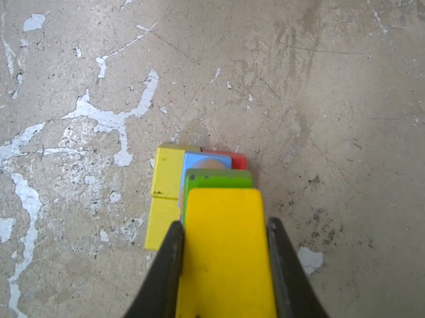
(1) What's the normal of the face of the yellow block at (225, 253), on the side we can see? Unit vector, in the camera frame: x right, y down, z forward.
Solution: x=-0.01, y=-0.49, z=-0.87
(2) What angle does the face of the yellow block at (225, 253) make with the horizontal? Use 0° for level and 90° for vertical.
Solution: 38 degrees.
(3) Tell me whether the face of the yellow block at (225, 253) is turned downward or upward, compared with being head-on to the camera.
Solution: Up.
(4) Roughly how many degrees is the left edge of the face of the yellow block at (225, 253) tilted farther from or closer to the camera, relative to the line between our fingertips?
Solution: 0 degrees.
